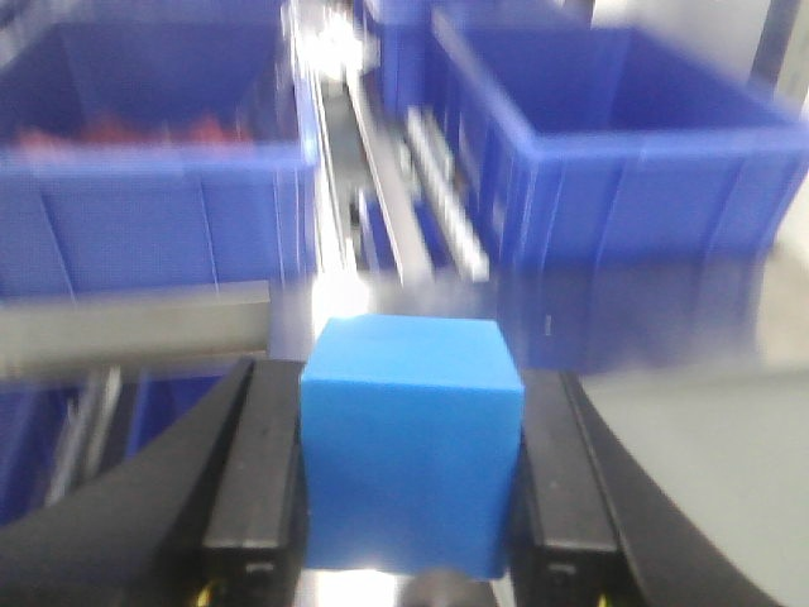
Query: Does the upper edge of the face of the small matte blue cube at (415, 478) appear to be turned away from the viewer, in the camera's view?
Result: No.
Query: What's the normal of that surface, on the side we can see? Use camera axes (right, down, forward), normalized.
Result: (-0.02, 0.48, -0.87)
